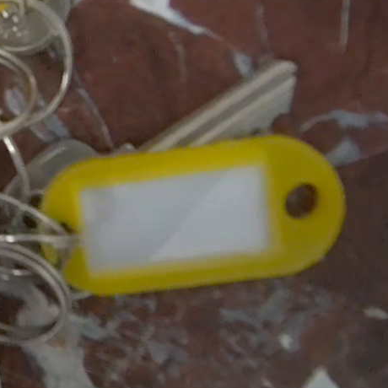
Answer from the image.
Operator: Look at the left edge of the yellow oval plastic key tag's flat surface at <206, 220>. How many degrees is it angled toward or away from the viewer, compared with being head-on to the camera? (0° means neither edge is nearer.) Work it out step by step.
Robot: Normal (right, down, forward): x=0.40, y=0.23, z=-0.89
Result: Toward the viewer by 25°
